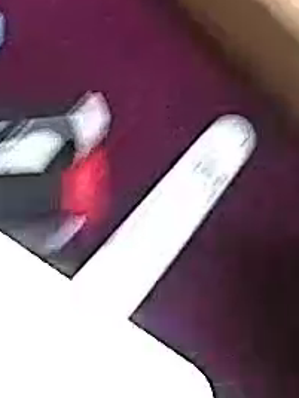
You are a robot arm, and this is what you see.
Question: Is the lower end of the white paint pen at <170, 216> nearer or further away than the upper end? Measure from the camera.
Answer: nearer

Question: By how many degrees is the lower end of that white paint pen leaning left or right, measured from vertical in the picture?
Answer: 38 degrees left

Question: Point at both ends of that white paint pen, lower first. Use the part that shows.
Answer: <93, 311> and <245, 119>

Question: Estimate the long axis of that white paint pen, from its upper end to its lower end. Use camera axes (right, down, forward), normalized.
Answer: (-0.39, 0.45, -0.80)

